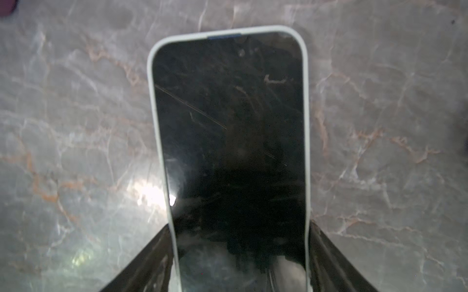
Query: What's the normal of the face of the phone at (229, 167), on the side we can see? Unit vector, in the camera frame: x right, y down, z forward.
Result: (-0.05, 0.15, -0.99)
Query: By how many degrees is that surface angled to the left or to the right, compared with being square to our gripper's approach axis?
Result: To the left by 1 deg.
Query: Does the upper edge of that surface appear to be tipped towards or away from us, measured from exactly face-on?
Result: Towards us.
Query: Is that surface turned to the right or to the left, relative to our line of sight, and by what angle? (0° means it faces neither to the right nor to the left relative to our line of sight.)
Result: To the left by 4 deg.
